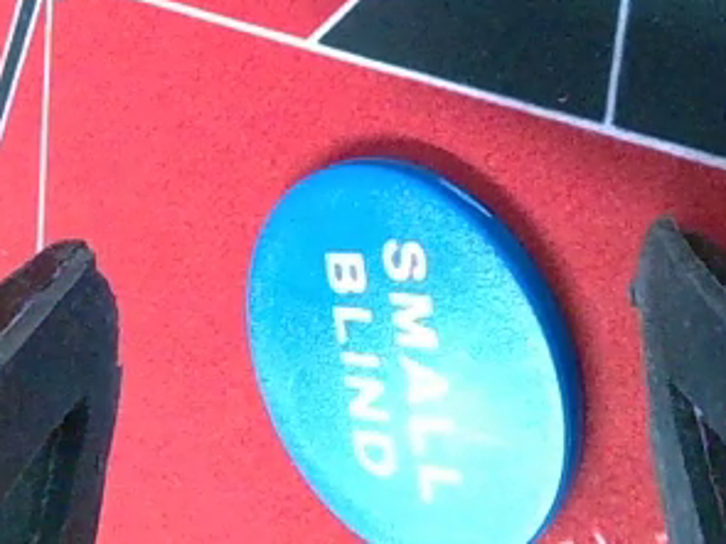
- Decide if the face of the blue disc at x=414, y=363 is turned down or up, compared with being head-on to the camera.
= Down.
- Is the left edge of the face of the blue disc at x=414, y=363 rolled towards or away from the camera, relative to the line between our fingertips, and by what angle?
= Away by 39°.
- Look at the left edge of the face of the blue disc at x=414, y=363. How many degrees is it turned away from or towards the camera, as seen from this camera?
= Away by 40°.
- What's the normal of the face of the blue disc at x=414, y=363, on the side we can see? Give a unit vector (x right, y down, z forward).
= x=-0.63, y=0.30, z=-0.71
